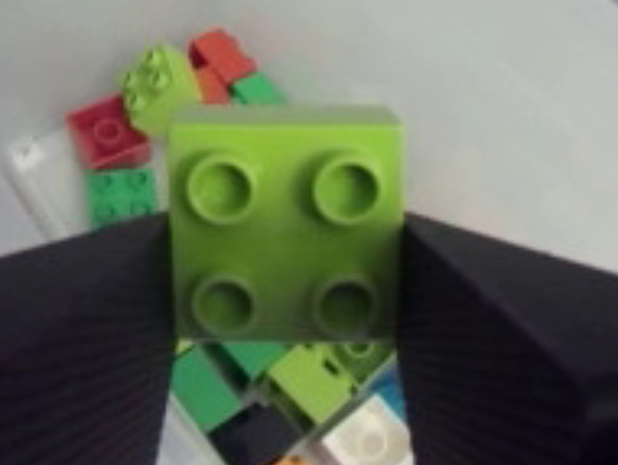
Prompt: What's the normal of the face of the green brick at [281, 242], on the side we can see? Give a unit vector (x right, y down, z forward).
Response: x=0.01, y=0.24, z=-0.97

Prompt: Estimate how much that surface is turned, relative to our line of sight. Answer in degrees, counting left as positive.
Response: 2

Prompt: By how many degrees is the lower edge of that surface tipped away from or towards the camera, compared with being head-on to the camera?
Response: 15 degrees away

